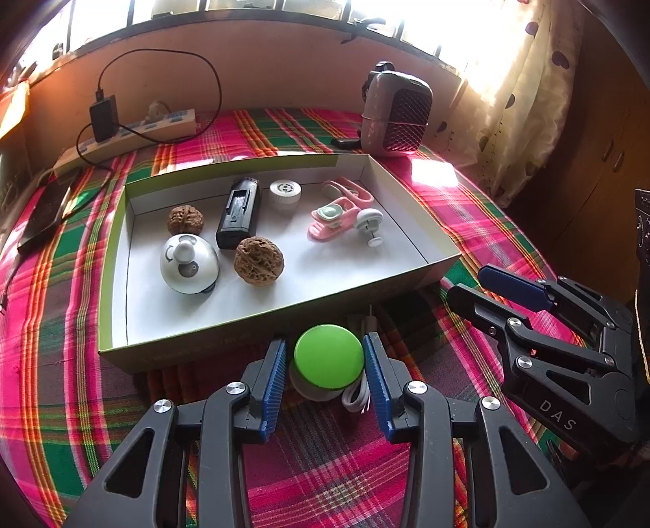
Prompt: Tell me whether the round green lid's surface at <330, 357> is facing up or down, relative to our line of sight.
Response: up

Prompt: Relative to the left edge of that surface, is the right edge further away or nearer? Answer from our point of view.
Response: further away

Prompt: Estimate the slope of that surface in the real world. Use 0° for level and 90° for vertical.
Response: 1°

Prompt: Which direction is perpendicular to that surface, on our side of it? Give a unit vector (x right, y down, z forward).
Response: [0.18, -0.64, -0.75]

